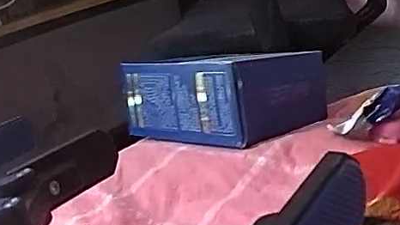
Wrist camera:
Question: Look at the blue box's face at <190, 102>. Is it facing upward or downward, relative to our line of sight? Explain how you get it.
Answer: Normal (right, down, forward): (-0.72, 0.19, -0.67)
Result: down

